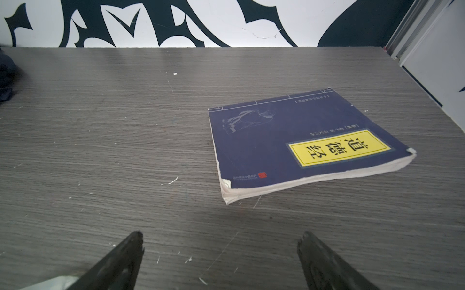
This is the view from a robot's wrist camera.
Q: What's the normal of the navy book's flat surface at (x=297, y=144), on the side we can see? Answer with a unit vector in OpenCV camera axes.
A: [-0.03, -0.71, -0.70]
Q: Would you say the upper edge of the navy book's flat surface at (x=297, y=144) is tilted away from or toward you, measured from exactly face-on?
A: away
